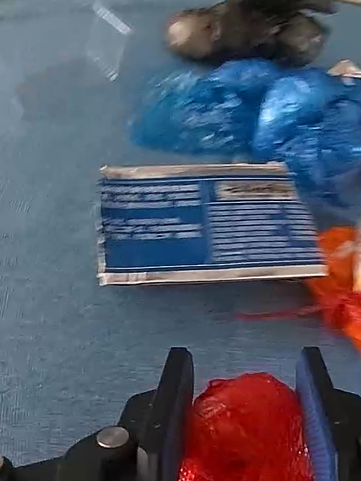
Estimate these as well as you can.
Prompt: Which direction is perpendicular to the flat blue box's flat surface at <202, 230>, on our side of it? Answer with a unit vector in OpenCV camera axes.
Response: x=0.10, y=-0.48, z=-0.87

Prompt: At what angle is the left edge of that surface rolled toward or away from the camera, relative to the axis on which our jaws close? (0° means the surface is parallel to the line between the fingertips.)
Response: toward the camera by 12°

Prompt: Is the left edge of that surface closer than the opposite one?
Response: yes

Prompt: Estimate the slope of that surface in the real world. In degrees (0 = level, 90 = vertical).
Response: 4°

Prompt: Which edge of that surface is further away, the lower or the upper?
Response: the upper edge

